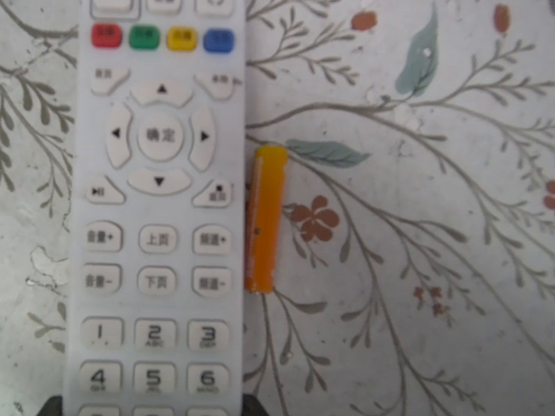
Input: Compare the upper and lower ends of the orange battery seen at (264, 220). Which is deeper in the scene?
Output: upper
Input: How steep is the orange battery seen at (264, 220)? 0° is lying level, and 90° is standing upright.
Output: 3°
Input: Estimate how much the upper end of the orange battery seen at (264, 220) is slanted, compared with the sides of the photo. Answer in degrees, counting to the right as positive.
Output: 6
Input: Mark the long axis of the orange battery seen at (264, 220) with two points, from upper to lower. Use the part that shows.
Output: (271, 146) and (256, 293)
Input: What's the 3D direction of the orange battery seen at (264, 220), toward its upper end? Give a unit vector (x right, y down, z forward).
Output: [0.08, -0.98, 0.18]
